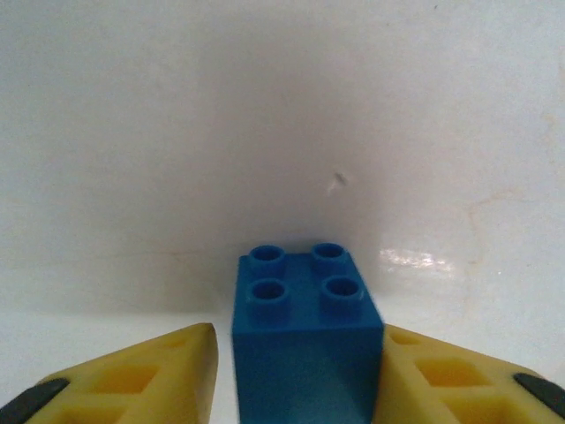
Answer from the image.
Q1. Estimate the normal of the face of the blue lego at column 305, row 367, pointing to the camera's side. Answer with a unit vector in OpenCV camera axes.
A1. x=0.08, y=0.37, z=-0.92

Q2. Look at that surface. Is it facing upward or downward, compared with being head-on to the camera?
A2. Downward

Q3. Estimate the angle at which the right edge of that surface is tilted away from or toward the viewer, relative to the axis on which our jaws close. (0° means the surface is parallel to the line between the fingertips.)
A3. Away from the viewer by 5°

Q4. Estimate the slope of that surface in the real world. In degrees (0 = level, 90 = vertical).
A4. 1°

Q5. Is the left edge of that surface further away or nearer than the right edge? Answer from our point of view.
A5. Nearer

